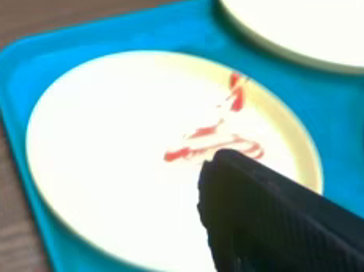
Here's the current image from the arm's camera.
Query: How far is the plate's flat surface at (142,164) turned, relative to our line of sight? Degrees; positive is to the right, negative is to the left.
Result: 6
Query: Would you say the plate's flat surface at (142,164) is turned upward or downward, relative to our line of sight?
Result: Up.
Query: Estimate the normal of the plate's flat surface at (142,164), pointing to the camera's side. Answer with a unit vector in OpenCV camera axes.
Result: [0.12, -0.64, -0.76]
